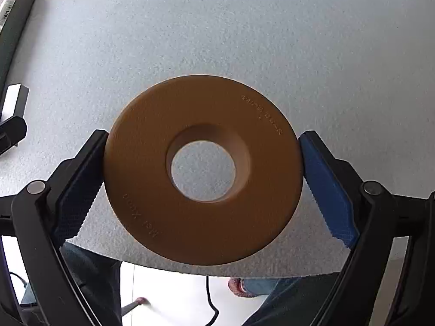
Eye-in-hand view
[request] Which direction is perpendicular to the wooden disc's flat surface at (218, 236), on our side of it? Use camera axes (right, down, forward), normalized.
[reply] x=0.09, y=-0.16, z=-0.98
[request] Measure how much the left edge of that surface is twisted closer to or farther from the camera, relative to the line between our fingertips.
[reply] 2° closer to the camera.
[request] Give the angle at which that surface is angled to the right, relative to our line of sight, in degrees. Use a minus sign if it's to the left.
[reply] 5
